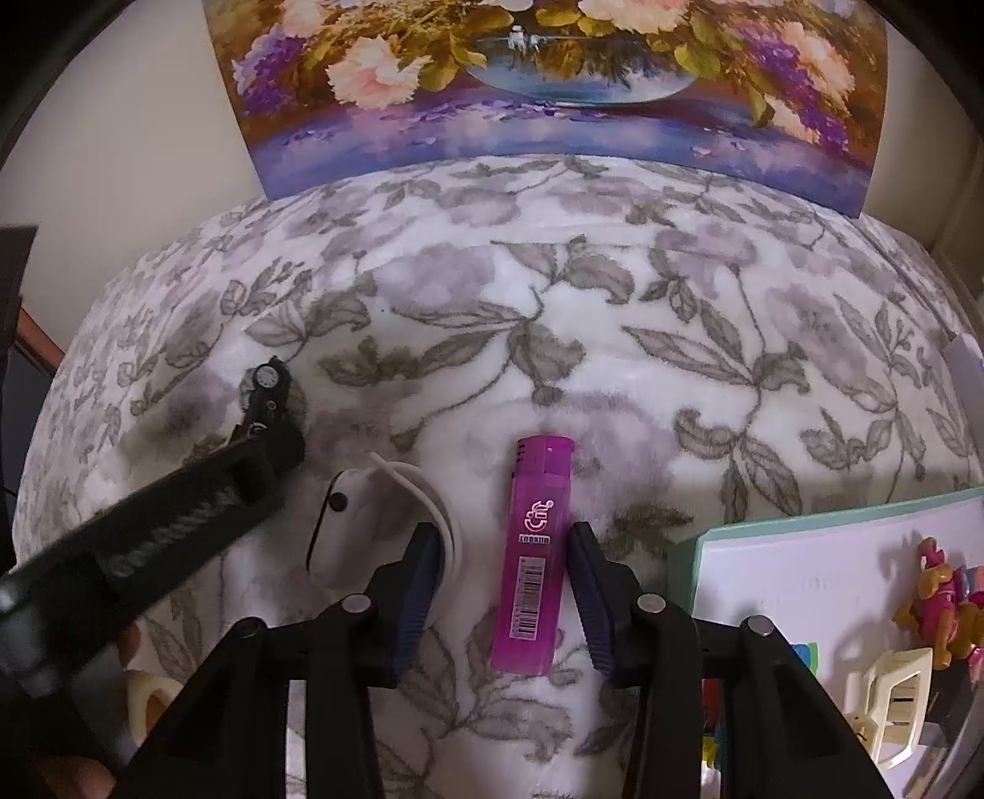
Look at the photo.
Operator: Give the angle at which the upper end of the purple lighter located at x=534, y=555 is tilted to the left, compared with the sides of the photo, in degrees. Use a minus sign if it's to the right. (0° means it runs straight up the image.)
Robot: -6
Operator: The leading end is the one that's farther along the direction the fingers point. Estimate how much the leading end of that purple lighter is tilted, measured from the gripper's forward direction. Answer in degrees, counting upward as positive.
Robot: 52
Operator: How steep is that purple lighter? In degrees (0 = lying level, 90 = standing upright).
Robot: 0 deg.
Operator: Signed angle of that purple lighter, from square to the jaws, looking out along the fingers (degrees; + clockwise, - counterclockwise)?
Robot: 9
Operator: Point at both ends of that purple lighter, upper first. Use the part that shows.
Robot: x=545, y=435 and x=519, y=673
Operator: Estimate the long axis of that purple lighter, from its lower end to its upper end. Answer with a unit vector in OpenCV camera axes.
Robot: [0.13, -0.87, 0.47]
